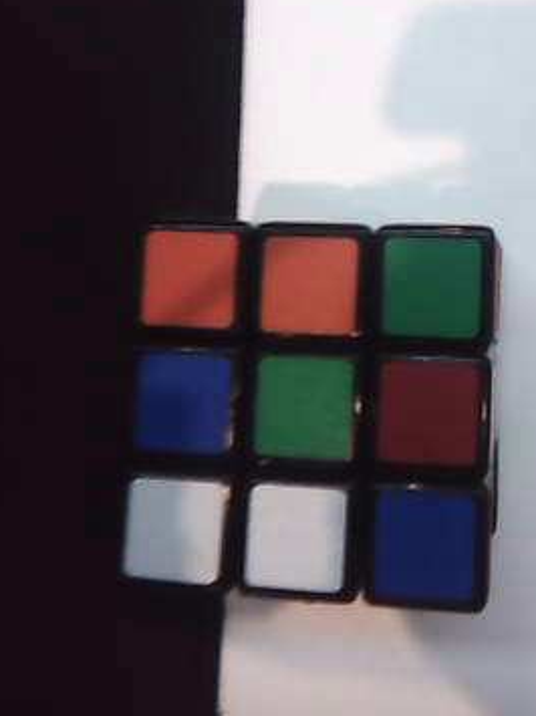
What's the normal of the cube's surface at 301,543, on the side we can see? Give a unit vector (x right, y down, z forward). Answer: x=-0.25, y=0.06, z=-0.97
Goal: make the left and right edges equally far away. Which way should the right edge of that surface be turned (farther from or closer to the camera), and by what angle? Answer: Turn it 13° farther from the camera
